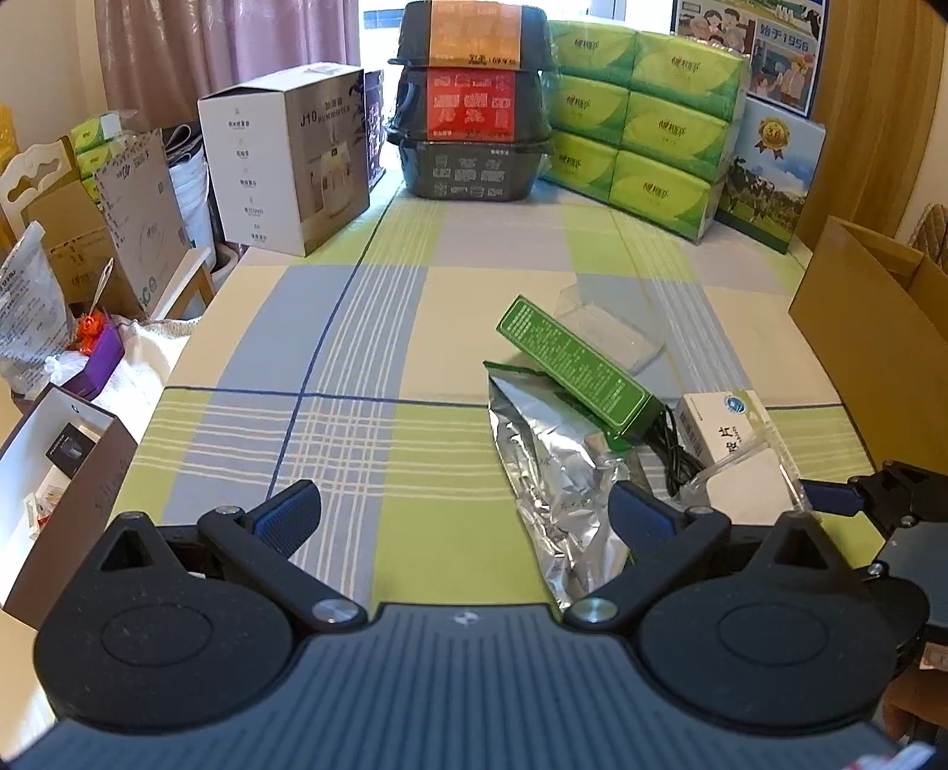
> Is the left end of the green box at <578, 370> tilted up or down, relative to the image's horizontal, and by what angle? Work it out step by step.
Ends: left <505, 312>; right <649, 428>
Result: 39 degrees up
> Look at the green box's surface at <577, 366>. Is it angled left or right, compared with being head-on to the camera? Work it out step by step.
Normal (right, down, forward): (-0.52, -0.19, -0.83)
Result: Left
